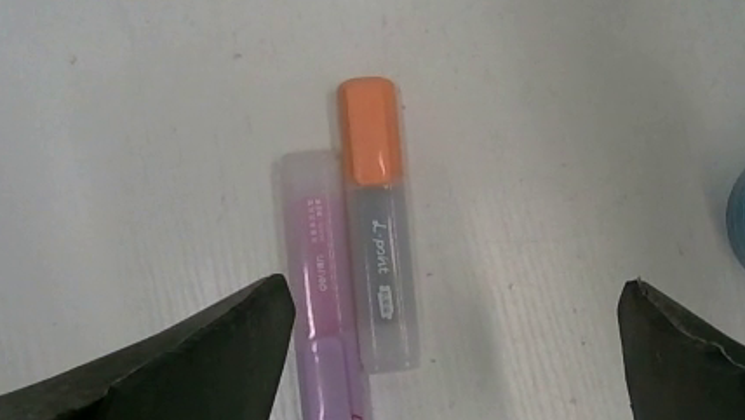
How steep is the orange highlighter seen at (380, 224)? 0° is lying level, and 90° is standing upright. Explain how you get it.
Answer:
Ends: upper (365, 77); lower (395, 371)
Axis, lower to upper (right, down, forward): [-0.10, -0.99, 0.09]
Up: [-0.06, -0.14, -0.99]
Result: 3°
